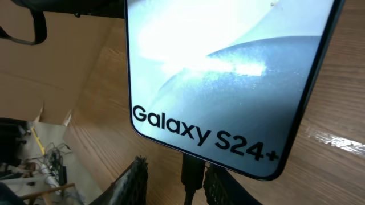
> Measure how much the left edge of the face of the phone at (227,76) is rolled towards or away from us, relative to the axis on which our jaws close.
26 deg away
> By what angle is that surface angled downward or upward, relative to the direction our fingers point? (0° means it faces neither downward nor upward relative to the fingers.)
6 deg up
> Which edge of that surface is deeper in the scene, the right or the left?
Left
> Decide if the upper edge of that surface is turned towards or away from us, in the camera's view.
Towards
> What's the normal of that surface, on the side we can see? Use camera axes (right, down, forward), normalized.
[-0.44, 0.28, -0.85]
